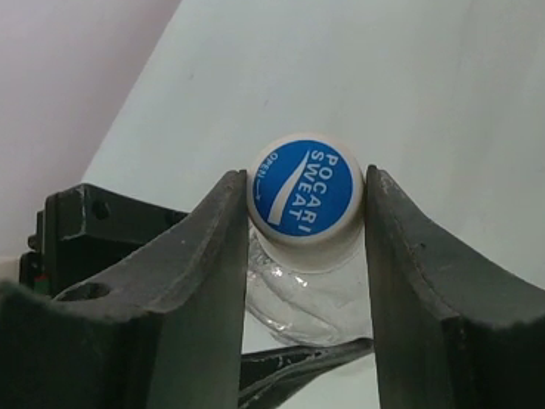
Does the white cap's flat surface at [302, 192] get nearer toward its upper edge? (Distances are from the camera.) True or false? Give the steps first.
Normal (right, down, forward): x=-0.14, y=-0.18, z=-0.97
Result: false
